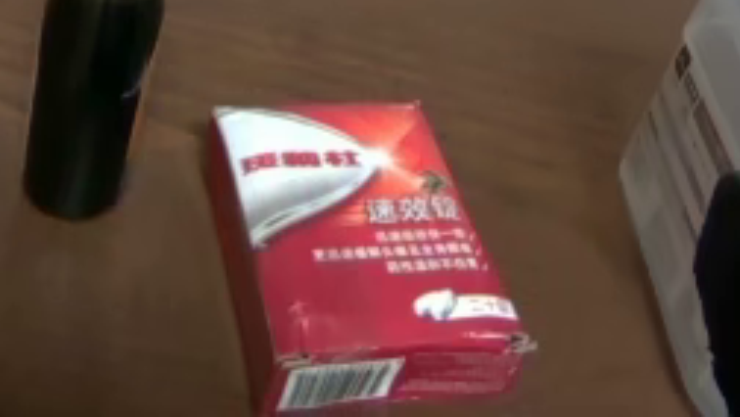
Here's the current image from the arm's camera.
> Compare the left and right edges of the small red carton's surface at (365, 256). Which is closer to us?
the left edge
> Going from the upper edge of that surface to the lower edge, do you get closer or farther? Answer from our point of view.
closer
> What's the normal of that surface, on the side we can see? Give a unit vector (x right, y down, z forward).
(0.24, -0.59, -0.77)
